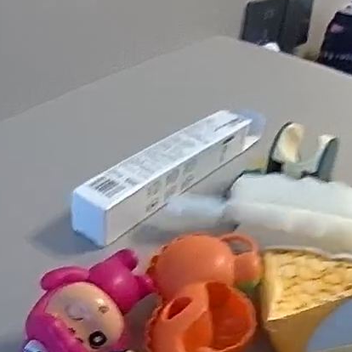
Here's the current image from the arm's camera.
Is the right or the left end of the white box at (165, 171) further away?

The right end

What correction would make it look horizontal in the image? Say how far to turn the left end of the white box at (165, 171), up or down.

Turn it 31° up

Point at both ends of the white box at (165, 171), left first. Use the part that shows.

(71, 230) and (261, 116)

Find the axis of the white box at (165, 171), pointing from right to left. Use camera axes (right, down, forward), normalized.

[-0.63, 0.38, -0.67]

